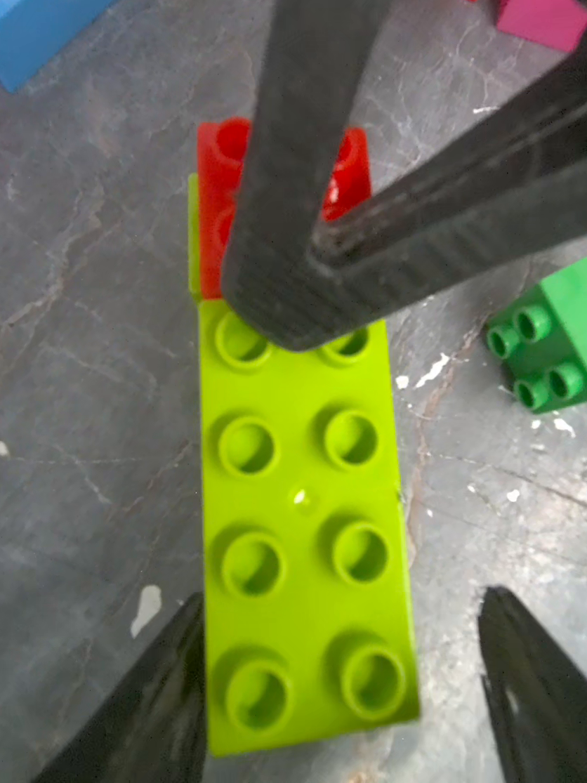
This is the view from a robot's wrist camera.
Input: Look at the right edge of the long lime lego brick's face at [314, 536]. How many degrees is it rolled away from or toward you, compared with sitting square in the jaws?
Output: away by 6 degrees
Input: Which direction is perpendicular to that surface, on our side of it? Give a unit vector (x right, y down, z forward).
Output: (-0.01, -0.14, -0.99)
